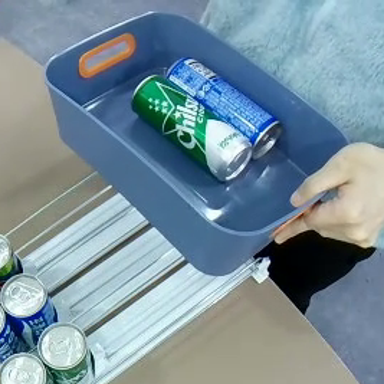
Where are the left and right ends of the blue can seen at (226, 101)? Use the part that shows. (174, 62) and (276, 141)
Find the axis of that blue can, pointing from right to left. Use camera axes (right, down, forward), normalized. (-0.69, -0.64, 0.35)
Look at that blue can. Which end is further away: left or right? The left end.
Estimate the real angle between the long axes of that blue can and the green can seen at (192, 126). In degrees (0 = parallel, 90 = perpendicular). 2°.
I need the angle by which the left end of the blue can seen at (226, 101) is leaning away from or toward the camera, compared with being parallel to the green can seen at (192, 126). 1° away from the camera.
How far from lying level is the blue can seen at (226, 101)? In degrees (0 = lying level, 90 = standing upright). 0°.
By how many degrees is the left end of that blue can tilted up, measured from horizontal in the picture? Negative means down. 38
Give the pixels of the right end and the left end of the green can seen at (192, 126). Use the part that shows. (245, 168) and (137, 87)
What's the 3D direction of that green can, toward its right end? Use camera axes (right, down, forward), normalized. (0.71, 0.61, -0.34)
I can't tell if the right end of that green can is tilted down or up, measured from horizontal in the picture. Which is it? Down.
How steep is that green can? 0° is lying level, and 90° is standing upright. 1°.
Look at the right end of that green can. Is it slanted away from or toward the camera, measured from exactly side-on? Toward the camera.
